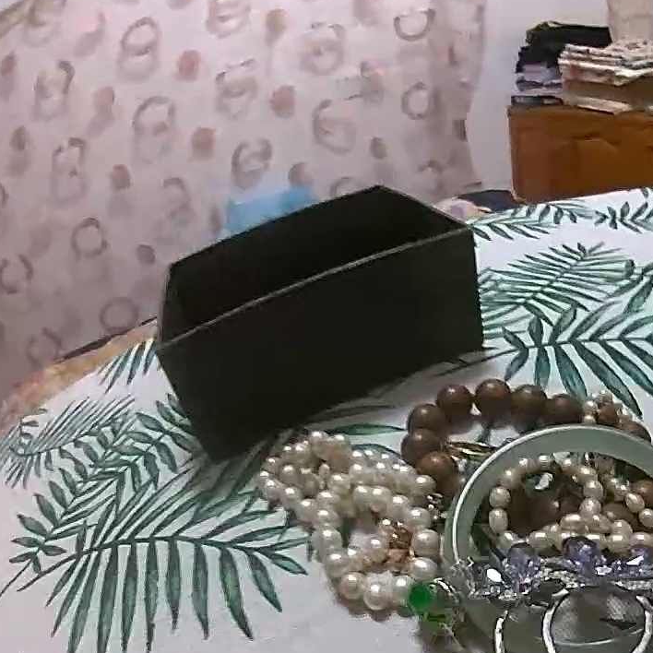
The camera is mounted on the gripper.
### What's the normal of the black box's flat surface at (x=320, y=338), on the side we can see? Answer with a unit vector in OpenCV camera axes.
[0.25, 0.38, -0.89]

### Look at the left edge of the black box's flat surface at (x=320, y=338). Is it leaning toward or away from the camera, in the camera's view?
Toward the camera.

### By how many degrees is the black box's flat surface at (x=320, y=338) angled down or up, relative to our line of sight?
Down by 24 degrees.

